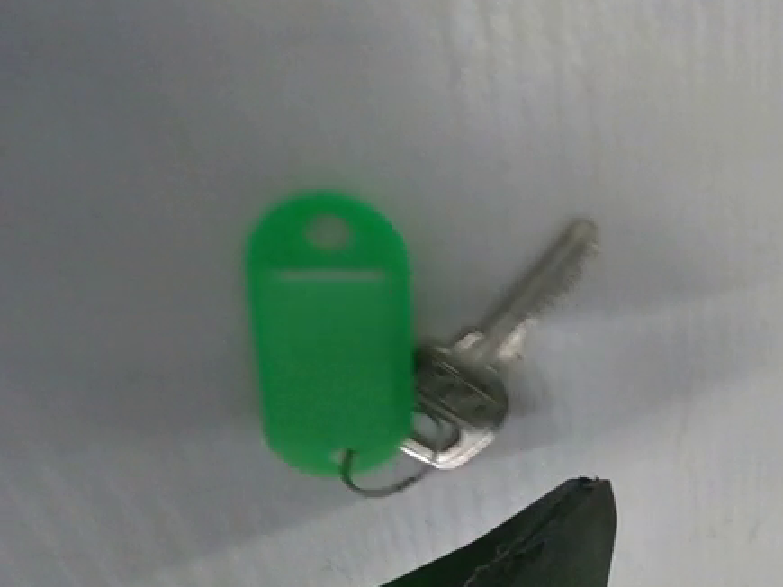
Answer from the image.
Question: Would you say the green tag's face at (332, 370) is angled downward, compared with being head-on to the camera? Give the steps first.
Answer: Normal (right, down, forward): x=0.15, y=0.36, z=-0.92
Result: yes

